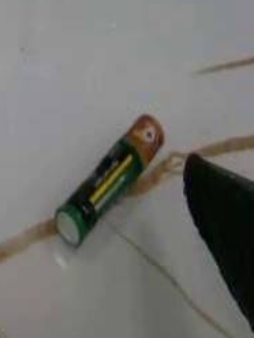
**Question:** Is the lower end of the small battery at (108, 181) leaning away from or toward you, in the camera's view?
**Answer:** toward me

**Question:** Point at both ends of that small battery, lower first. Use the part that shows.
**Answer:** (60, 234) and (159, 125)

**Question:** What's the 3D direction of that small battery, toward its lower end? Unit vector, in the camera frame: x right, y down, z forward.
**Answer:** x=-0.56, y=0.51, z=-0.66

